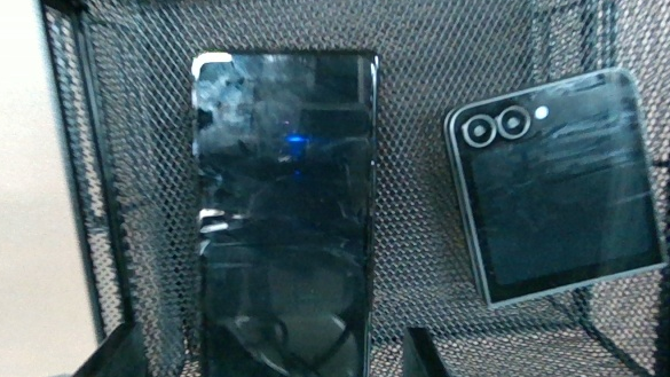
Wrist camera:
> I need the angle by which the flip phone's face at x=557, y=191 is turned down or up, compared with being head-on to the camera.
9 degrees down
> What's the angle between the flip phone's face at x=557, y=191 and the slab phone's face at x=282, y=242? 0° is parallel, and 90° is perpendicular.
2 degrees
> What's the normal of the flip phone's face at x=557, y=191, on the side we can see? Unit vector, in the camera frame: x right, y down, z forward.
[0.04, 0.14, -0.99]
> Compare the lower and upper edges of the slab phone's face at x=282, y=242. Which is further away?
the lower edge
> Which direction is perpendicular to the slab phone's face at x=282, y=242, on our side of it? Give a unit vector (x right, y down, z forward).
[0.05, 0.17, -0.98]
